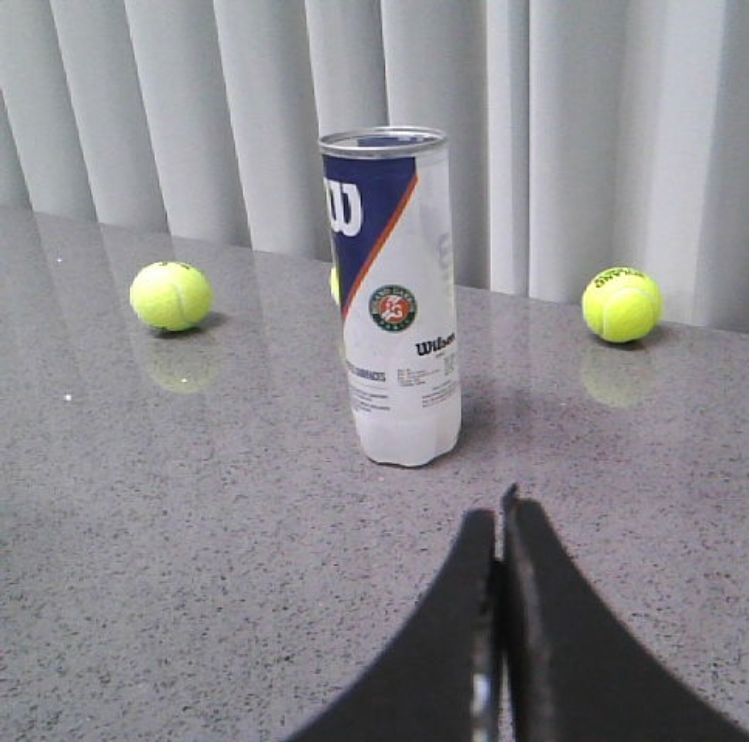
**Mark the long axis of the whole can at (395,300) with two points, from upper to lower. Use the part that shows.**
(383,127) and (406,466)

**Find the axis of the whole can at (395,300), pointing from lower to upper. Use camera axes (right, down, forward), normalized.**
(-0.07, -0.88, -0.46)

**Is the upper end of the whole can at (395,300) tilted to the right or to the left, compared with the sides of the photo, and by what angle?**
4 degrees to the left.

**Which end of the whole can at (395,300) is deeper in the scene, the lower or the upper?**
The lower end.

